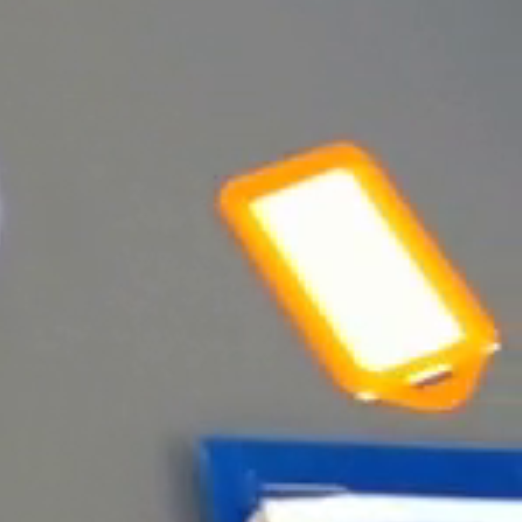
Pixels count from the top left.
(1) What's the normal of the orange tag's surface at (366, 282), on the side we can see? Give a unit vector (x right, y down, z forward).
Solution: (0.42, -0.46, -0.78)
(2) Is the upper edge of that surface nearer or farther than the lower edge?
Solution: farther
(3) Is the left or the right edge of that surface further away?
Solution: the right edge
